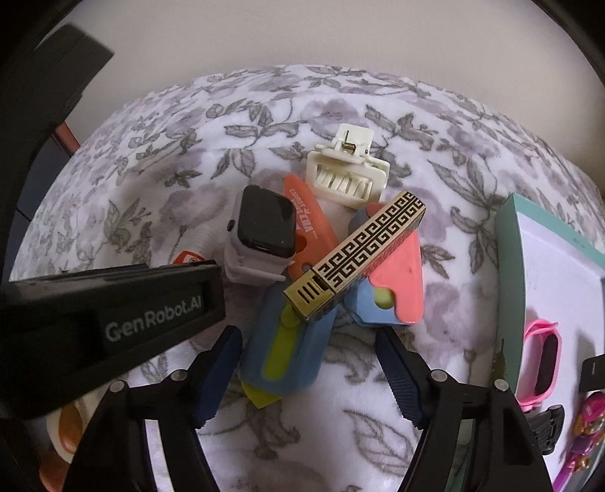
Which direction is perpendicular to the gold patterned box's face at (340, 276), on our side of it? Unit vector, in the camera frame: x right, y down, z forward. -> [-0.06, -0.40, -0.92]
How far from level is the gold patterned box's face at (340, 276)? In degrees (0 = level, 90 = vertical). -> 6 deg
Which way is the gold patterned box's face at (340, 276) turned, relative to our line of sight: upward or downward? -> Upward
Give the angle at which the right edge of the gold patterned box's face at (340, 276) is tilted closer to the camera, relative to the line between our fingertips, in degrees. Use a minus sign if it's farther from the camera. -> 3
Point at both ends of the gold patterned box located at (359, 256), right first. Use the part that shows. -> (420, 199) and (296, 310)
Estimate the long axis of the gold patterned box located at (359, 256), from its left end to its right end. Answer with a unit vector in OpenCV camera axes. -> [0.76, -0.61, 0.21]
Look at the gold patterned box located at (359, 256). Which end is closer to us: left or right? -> The left end
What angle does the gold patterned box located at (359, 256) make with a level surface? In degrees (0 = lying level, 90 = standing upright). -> 1 deg
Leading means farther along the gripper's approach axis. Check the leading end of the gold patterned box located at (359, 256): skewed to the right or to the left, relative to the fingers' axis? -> To the right
